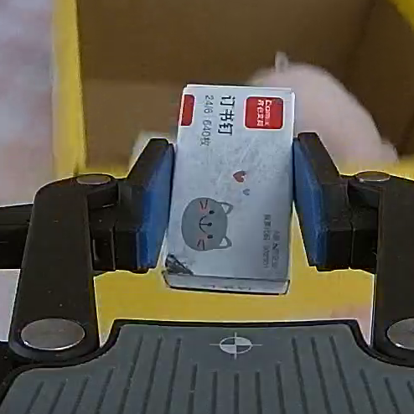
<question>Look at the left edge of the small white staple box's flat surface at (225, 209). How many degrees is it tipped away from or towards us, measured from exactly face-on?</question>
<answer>2° away</answer>
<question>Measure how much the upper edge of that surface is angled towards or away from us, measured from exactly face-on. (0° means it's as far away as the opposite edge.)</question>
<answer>9° away</answer>
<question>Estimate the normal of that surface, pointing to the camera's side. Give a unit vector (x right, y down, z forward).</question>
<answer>[-0.06, -0.16, -0.99]</answer>
